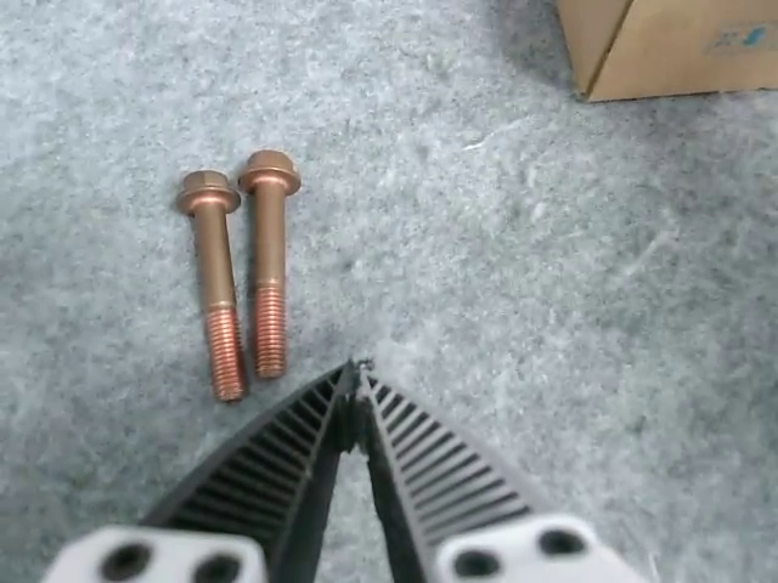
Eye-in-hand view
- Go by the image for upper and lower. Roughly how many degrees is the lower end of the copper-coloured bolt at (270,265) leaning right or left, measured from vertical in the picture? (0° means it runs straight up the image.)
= 0°
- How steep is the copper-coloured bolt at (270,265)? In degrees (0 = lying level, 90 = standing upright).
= 5°
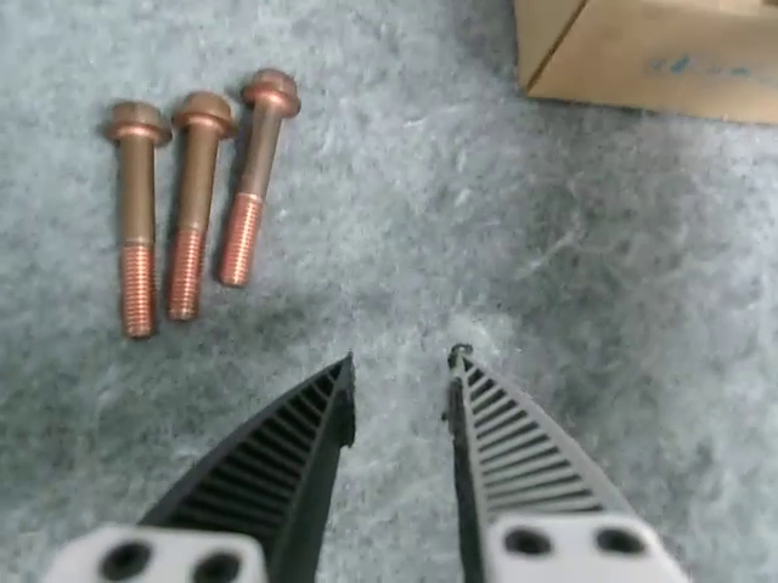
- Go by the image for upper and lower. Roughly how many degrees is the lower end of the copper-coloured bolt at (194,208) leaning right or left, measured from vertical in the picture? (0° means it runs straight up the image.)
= 8° left
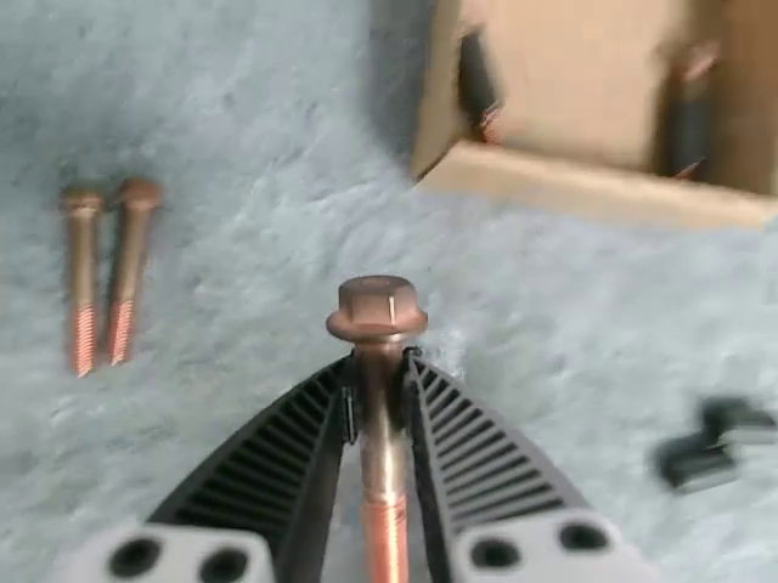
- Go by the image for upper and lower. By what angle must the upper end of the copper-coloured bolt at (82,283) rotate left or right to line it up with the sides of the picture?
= turn it 1° right
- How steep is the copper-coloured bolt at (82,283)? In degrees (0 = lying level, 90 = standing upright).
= 4°
